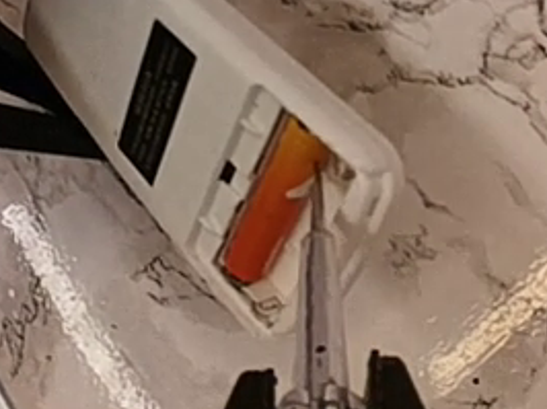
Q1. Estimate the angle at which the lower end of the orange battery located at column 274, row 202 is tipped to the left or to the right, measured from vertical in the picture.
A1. to the left by 25°

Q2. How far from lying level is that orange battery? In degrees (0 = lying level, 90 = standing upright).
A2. 41°

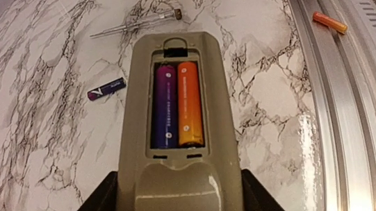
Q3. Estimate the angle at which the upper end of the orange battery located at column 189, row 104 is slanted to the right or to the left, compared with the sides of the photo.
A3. to the left by 2°

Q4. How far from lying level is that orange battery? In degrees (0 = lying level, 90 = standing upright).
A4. 1°

